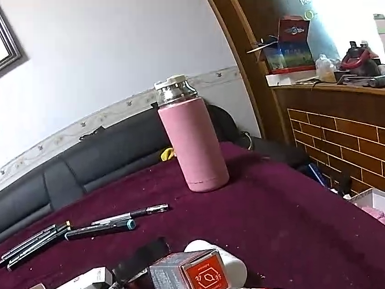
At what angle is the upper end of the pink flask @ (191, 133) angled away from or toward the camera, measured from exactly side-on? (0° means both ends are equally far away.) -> 8 degrees toward.
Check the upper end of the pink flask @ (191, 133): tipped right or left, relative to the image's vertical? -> Left.
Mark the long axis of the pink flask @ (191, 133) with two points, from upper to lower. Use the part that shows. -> (168, 78) and (211, 190)
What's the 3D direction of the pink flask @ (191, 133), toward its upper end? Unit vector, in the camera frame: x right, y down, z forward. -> (-0.32, -0.93, -0.17)
